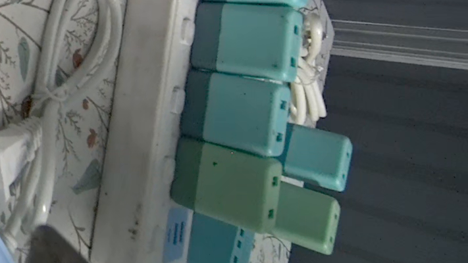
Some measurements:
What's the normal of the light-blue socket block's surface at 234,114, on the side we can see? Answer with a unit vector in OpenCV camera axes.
x=-0.26, y=0.02, z=-0.97
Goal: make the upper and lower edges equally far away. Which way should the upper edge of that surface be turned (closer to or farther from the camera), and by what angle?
0°
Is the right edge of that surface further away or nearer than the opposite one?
nearer
